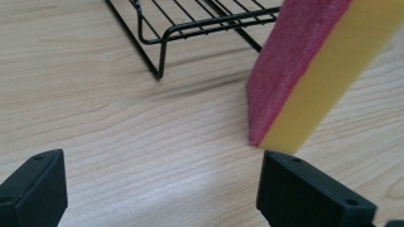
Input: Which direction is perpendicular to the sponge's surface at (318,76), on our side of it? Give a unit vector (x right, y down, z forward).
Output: x=-0.10, y=0.70, z=-0.71
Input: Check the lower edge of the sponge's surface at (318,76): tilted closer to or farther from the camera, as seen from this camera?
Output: farther
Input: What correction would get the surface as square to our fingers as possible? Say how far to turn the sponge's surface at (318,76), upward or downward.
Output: turn it 36° up
